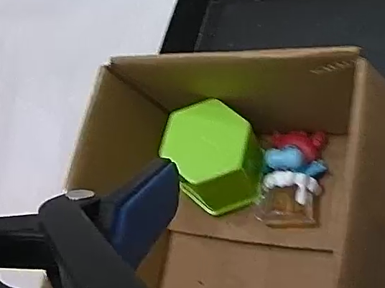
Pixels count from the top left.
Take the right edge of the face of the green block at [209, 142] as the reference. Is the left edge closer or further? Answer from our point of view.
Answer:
Further.
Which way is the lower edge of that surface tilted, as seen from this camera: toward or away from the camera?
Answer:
Toward the camera.
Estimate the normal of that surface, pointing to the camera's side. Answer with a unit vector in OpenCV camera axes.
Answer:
[-0.42, -0.35, -0.84]
